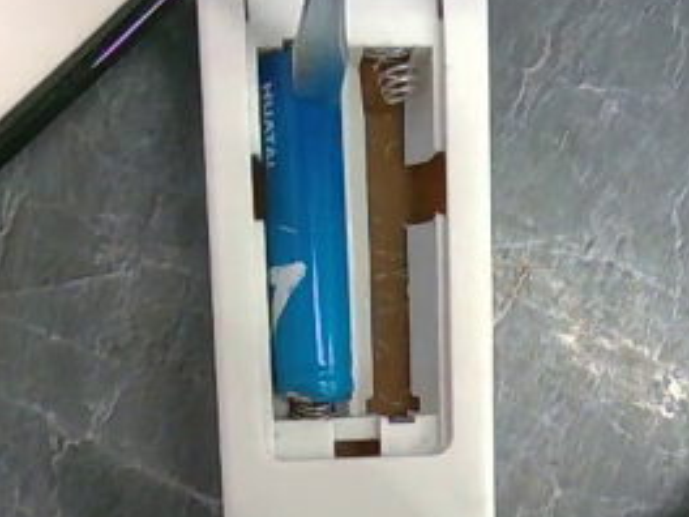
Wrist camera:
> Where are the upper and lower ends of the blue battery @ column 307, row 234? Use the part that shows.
column 296, row 47 and column 317, row 407
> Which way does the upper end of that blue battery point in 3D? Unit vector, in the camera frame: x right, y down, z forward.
x=-0.05, y=-0.99, z=0.12
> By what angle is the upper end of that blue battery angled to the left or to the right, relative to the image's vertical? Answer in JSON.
{"direction": "left", "degrees": 3}
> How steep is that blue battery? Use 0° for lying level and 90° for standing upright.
2 degrees
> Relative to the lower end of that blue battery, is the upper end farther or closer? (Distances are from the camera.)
farther
